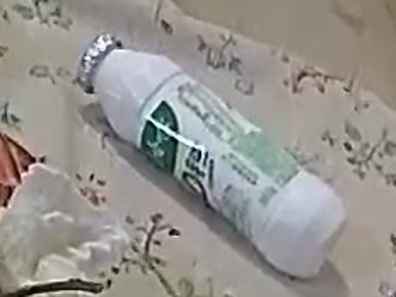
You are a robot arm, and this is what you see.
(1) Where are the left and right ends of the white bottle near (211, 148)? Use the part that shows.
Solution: (83, 51) and (332, 255)
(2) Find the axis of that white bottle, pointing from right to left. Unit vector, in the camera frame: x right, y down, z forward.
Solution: [-0.77, -0.57, 0.28]
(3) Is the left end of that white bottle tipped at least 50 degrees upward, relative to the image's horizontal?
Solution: no
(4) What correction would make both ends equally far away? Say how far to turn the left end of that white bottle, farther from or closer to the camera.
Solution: turn it closer to the camera by 16 degrees
